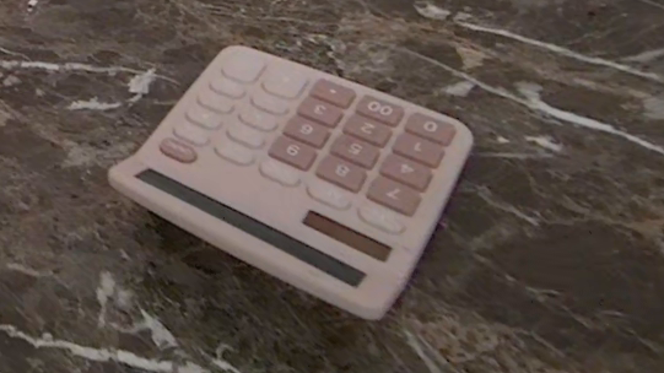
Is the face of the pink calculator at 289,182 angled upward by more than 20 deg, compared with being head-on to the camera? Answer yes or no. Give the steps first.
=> Normal (right, down, forward): [0.16, -0.70, -0.70]
Result: Yes
